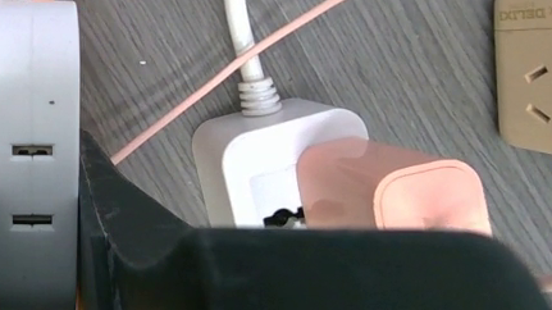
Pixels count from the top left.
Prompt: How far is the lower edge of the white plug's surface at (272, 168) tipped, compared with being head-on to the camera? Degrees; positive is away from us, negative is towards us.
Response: 13

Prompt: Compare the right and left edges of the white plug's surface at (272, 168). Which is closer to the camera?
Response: the left edge

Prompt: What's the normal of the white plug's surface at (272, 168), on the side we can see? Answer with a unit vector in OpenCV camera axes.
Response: (0.40, 0.18, -0.90)

